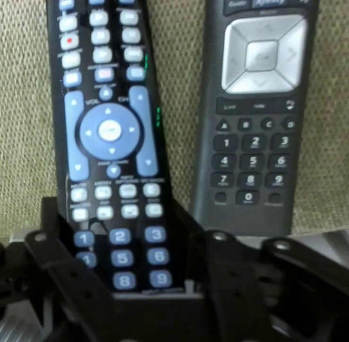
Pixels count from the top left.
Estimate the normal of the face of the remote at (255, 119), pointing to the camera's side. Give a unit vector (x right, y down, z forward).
(0.10, 0.27, -0.96)
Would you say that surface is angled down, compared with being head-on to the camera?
Yes.
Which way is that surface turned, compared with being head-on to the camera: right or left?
Right.
